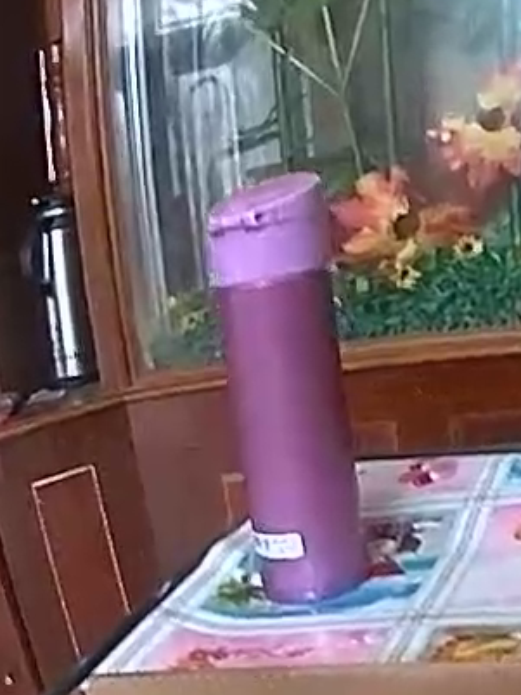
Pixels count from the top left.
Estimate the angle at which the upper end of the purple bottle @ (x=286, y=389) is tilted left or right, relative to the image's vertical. Left by 9 deg.
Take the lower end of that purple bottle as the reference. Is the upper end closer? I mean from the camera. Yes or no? Yes.
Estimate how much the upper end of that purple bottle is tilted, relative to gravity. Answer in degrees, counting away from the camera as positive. 0
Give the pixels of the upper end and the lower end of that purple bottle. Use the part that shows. (x=258, y=179) and (x=324, y=599)
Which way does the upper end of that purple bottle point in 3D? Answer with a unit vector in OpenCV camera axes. x=-0.18, y=-0.98, z=-0.13
